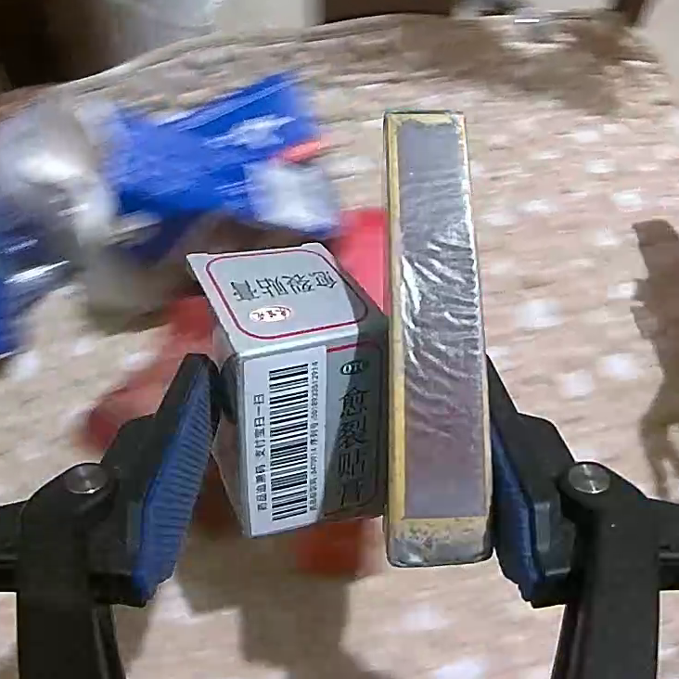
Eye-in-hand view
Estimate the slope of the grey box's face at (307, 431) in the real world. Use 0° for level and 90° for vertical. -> 41°
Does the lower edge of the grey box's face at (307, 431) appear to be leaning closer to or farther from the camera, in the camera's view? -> farther from the camera
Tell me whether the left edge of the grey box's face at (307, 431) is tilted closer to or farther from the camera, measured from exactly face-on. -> closer to the camera
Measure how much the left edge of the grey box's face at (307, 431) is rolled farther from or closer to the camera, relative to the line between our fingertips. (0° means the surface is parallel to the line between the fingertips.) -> closer to the camera by 17°
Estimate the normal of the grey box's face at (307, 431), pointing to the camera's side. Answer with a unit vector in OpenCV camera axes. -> x=0.30, y=0.24, z=-0.92
